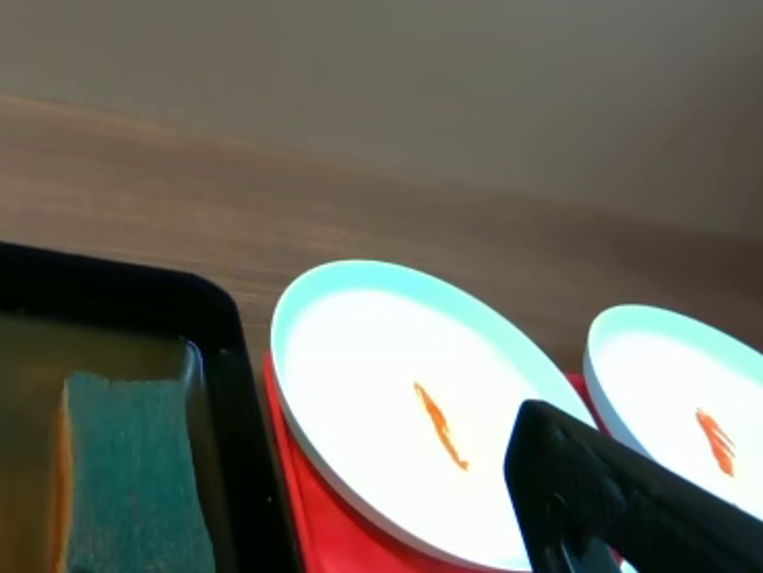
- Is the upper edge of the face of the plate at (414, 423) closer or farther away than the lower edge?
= Farther away
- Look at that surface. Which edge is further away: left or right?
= Right
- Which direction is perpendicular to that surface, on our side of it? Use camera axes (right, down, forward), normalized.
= (0.44, -0.69, -0.58)
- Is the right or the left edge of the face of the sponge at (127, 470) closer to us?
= Left
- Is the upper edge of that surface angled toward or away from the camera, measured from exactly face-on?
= Away
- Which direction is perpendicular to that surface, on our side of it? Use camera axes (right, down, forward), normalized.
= (0.36, -0.78, -0.52)
